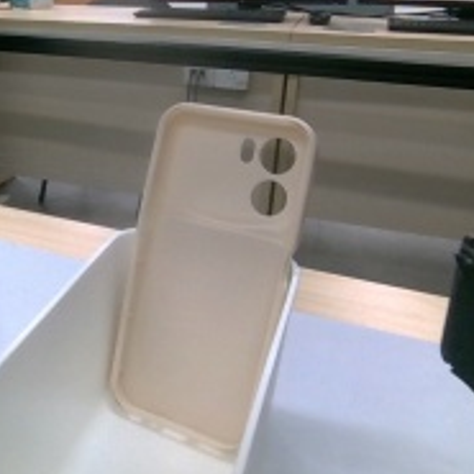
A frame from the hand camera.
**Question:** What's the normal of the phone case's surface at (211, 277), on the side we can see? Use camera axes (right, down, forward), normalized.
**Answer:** x=-0.23, y=0.07, z=-0.97

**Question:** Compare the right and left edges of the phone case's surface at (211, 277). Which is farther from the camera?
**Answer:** Left.

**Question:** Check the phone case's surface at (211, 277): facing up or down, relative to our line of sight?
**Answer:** Down.

